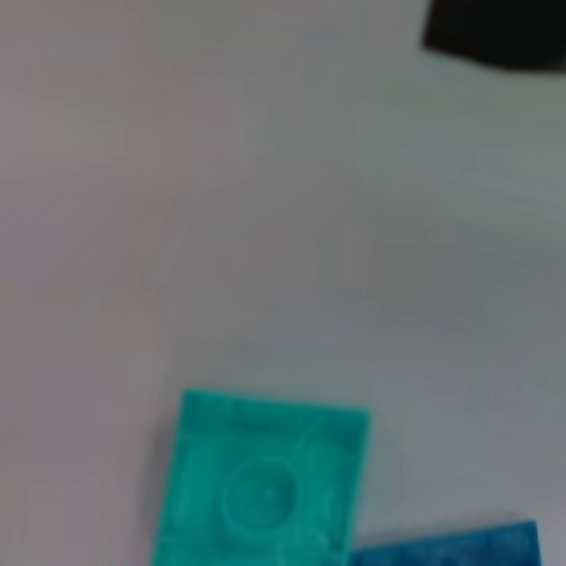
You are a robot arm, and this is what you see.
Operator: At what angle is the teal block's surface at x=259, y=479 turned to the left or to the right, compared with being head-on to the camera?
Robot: Left by 10 deg.
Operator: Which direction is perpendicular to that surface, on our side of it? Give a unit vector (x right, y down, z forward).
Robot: x=-0.15, y=-0.10, z=-0.98
